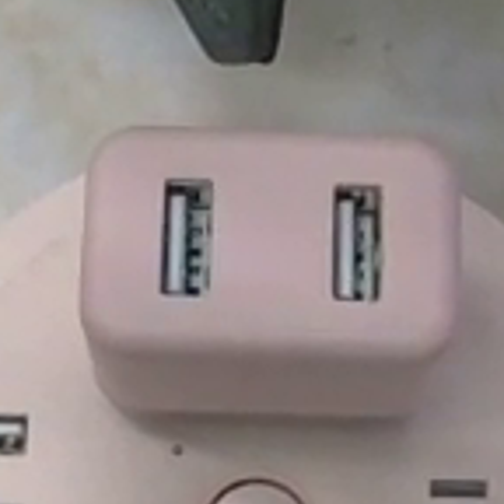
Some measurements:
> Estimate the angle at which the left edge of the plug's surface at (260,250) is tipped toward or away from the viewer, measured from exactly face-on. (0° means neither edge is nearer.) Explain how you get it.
Normal (right, down, forward): x=0.03, y=-0.24, z=-0.97
Result: toward by 2°
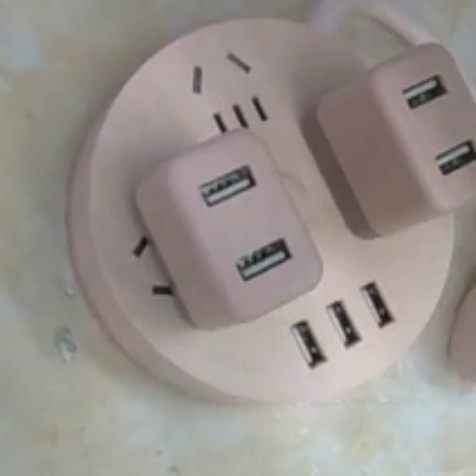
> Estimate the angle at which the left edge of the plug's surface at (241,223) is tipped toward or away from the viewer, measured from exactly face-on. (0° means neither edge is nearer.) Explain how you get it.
Normal (right, down, forward): x=0.19, y=-0.07, z=-0.98
Result: toward by 11°
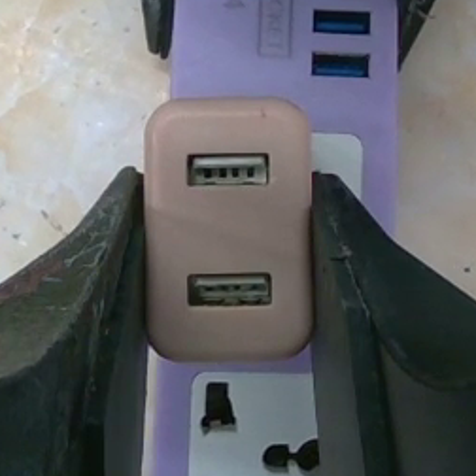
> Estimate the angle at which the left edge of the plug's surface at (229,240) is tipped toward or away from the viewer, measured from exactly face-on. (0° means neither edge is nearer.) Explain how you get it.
Normal (right, down, forward): x=0.02, y=0.07, z=-1.00
Result: toward by 1°
